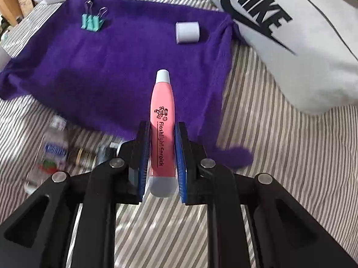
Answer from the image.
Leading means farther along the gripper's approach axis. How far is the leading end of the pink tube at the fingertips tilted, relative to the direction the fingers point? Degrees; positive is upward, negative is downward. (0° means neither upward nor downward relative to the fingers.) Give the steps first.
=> Ends: upper (x=162, y=69); lower (x=163, y=197)
Axis, lower to upper (right, down, forward): (-0.04, -0.97, 0.24)
Fingers: (-0.08, -0.52, 0.85)
Result: 44
